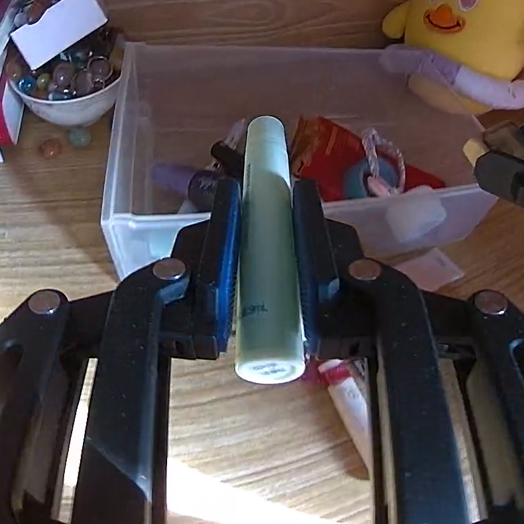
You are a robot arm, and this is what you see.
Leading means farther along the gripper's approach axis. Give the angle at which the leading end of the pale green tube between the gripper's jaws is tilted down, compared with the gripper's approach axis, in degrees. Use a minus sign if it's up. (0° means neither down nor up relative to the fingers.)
-16
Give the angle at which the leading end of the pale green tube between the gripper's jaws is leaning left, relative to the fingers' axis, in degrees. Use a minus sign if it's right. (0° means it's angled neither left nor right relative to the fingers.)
0
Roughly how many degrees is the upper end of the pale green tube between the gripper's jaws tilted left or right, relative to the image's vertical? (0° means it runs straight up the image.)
0 deg.
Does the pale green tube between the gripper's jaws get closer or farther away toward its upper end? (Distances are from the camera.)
Farther away.
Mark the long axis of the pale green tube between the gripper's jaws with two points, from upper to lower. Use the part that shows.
column 266, row 116 and column 267, row 384
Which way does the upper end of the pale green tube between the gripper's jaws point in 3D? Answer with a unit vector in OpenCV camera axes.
x=0.01, y=-0.83, z=0.56
